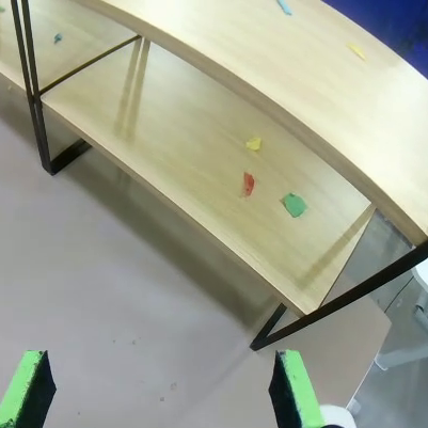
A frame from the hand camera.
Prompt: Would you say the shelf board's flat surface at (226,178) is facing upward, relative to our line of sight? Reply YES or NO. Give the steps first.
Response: Normal (right, down, forward): (0.24, -0.48, -0.84)
Result: YES

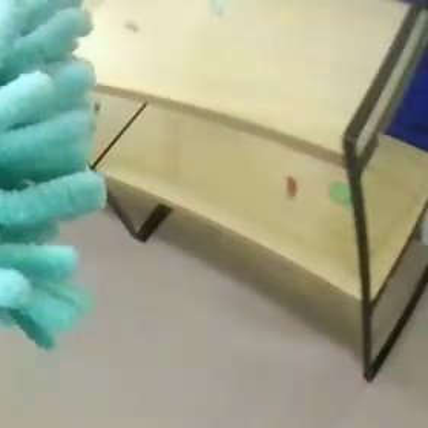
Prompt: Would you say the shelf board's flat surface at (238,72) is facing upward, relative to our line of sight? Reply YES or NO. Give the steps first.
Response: Normal (right, down, forward): (-0.29, -0.61, -0.74)
Result: YES

